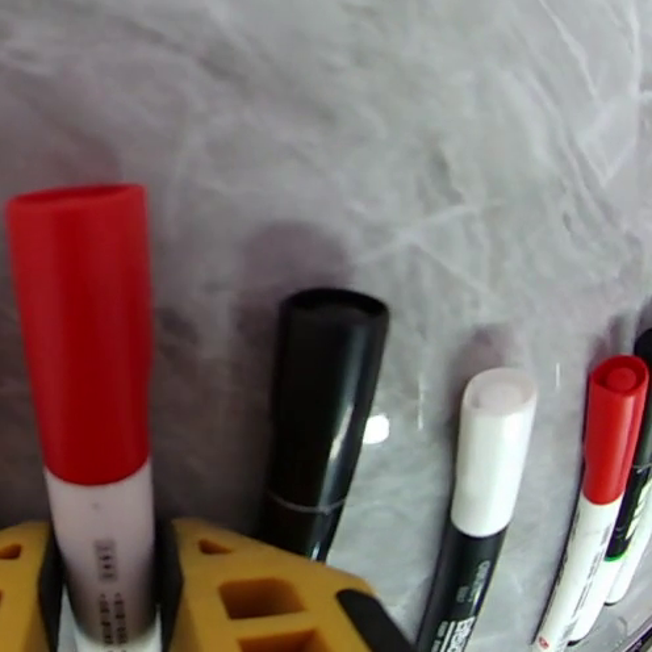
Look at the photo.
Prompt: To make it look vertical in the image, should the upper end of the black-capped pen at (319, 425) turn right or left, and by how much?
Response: turn it left by 10°

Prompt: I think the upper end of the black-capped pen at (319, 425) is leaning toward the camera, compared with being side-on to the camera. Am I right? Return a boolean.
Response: true

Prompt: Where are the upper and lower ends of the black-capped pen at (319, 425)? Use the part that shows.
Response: (338, 288) and (291, 558)

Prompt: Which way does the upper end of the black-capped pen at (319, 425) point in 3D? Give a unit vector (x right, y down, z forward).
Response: x=0.10, y=-0.95, z=-0.29

